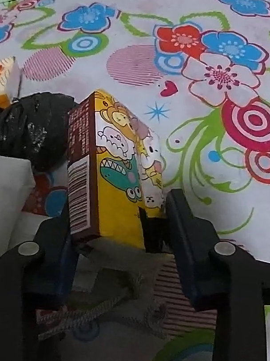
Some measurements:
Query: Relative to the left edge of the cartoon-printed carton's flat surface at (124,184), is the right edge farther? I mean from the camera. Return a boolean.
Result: true
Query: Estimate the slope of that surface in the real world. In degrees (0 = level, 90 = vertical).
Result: 52 degrees
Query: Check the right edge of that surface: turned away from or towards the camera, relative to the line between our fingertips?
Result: away
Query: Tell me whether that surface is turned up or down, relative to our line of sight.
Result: up
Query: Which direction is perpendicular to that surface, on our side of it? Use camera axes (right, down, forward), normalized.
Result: x=0.76, y=-0.30, z=-0.57
